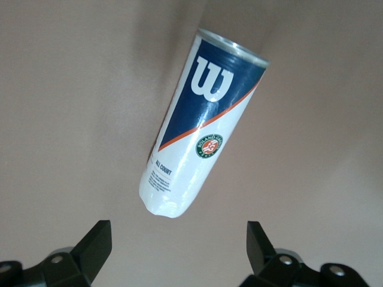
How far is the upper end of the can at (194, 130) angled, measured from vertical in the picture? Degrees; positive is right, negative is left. 22
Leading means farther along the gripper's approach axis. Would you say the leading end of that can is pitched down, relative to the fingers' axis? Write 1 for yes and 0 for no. 1
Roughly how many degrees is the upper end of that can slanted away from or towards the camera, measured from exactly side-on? Towards the camera by 28 degrees
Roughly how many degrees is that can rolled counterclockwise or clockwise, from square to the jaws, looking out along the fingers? Clockwise by 23 degrees
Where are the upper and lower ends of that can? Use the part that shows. (230, 40) and (159, 216)
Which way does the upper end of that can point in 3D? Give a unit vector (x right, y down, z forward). [0.34, -0.82, -0.46]
